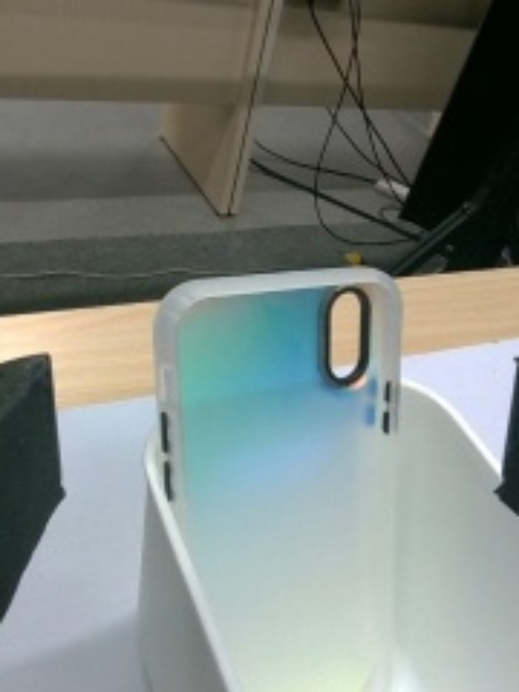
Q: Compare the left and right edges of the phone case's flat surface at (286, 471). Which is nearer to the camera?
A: left
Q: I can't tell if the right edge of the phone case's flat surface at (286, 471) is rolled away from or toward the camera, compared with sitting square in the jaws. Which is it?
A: away
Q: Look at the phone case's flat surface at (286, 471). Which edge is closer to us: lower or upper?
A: upper
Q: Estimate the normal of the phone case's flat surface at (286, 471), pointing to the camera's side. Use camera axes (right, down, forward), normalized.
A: x=0.42, y=0.27, z=-0.86
